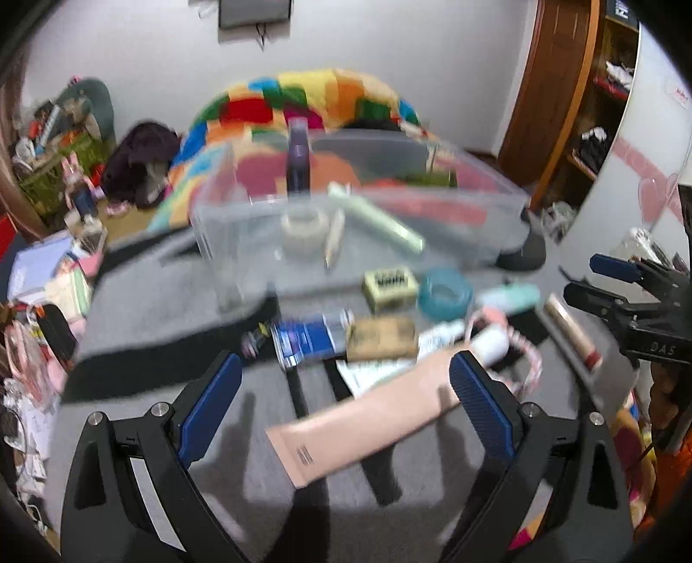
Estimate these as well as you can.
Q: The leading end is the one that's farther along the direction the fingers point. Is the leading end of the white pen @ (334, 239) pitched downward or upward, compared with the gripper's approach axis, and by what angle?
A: Down by 61°
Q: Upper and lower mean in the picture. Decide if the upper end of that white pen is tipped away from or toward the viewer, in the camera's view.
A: Toward
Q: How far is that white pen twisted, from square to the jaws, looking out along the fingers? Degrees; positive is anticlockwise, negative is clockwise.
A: -14
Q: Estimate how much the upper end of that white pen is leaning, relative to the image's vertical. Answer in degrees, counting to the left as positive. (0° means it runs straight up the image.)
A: -14
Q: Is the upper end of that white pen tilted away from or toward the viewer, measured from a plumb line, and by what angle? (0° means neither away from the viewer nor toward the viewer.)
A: 0°
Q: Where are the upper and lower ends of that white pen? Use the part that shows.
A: (341, 209) and (326, 269)
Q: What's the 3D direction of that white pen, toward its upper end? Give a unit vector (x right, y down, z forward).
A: [0.22, -0.69, -0.69]
